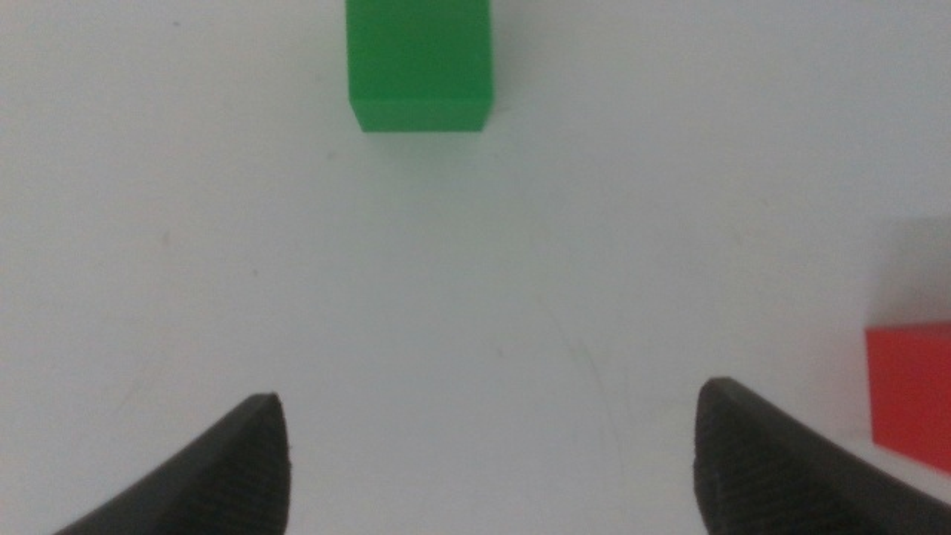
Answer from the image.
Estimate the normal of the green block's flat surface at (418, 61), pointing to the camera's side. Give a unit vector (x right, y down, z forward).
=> x=0.04, y=-0.05, z=-1.00
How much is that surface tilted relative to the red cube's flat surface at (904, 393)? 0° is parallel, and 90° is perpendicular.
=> 89 degrees
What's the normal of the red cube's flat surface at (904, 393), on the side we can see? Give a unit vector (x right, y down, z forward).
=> x=-0.99, y=0.11, z=-0.06
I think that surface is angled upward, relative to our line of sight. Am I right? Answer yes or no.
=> No
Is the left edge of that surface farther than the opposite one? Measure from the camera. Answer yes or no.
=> Yes
